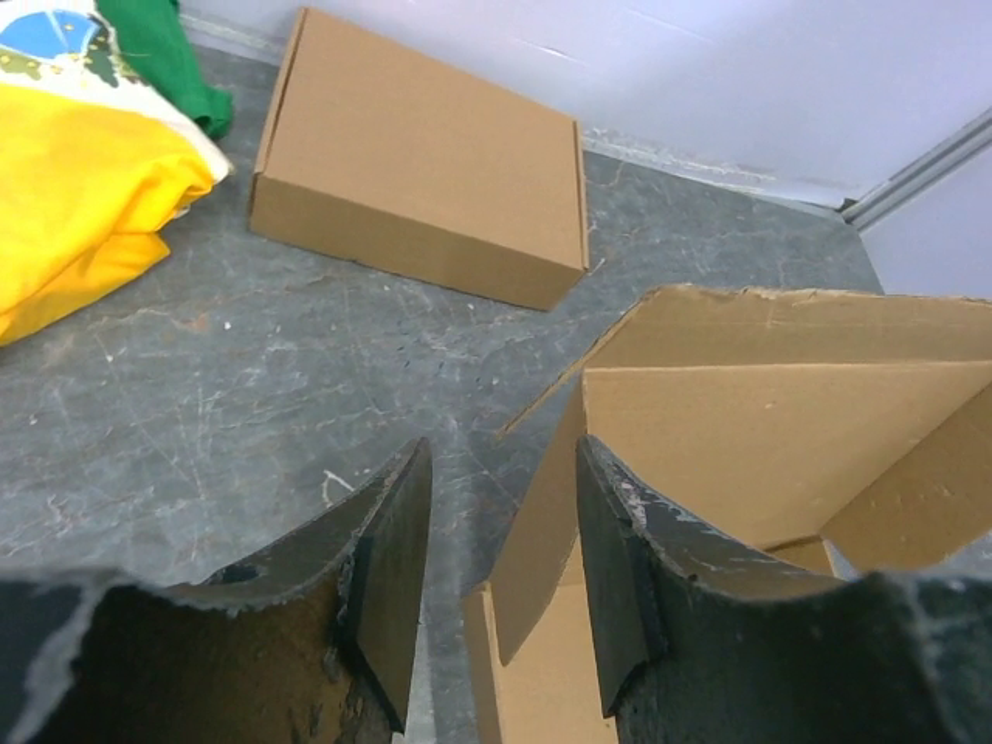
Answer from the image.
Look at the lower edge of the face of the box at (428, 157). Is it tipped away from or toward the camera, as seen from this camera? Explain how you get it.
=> Normal (right, down, forward): x=0.42, y=-0.39, z=-0.82
Result: Toward.
